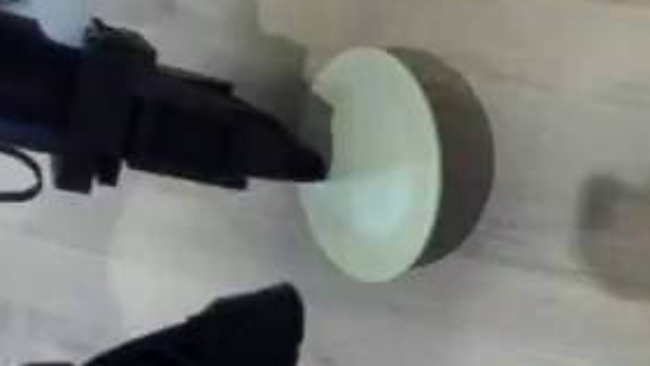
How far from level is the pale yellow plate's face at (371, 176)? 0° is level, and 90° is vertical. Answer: 21 deg
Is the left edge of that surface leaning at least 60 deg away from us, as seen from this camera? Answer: no
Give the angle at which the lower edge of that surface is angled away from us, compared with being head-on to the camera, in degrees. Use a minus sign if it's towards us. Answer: 3
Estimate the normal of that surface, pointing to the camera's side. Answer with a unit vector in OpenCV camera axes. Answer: [-0.76, 0.04, -0.65]
